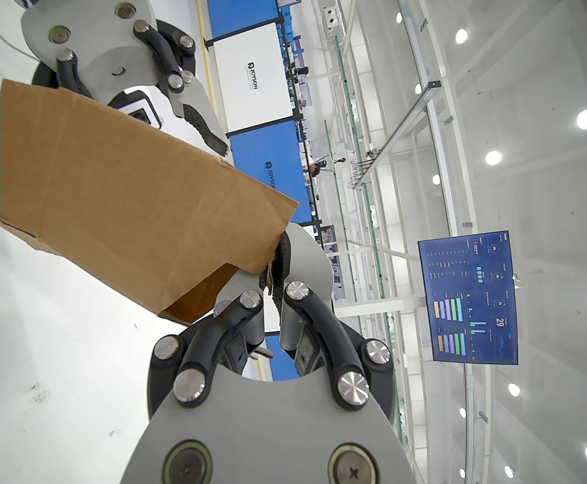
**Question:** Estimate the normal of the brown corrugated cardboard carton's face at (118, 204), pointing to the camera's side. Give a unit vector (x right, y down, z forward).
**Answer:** (0.02, 0.17, -0.99)

